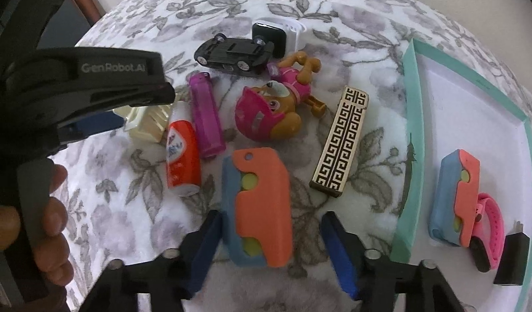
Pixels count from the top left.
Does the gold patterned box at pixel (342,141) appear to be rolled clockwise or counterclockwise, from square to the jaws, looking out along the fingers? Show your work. Ends: upper (358,89); lower (322,192)
Axis, lower to upper (right, down, forward): [0.43, -0.86, 0.26]
Fingers: [0.02, -0.24, 0.97]
Result: Clockwise
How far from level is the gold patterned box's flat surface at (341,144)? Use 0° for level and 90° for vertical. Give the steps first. Normal (right, down, forward): [-0.15, -0.36, -0.92]
Up: [-0.12, -0.35, -0.93]
Result: 2°
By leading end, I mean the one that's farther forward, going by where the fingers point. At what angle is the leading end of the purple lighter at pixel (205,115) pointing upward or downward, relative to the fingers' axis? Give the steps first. Ends: upper (200,72); lower (213,158)
Axis, lower to upper (right, down, forward): [-0.28, -0.89, 0.37]
Fingers: [0.02, -0.24, 0.97]
Result: 54° upward
